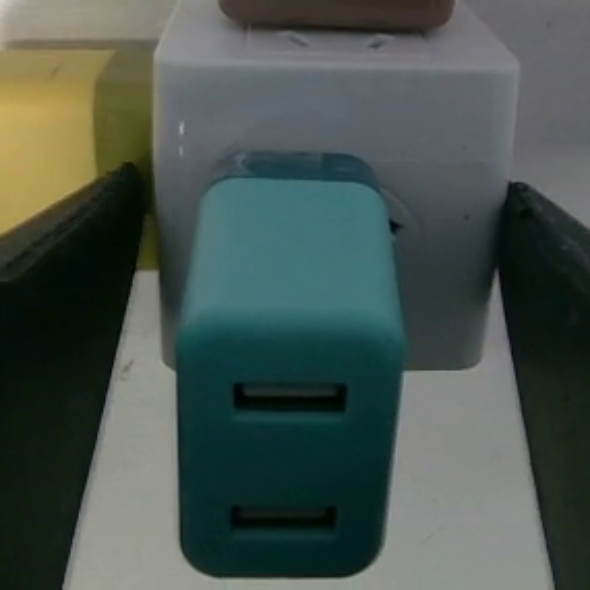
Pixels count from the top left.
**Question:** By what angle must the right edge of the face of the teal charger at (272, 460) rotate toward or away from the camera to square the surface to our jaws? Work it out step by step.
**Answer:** Normal (right, down, forward): [-0.01, 0.54, -0.84]
Line between the fingertips: [1.00, 0.02, -0.07]
Result: turn it 4° toward the camera

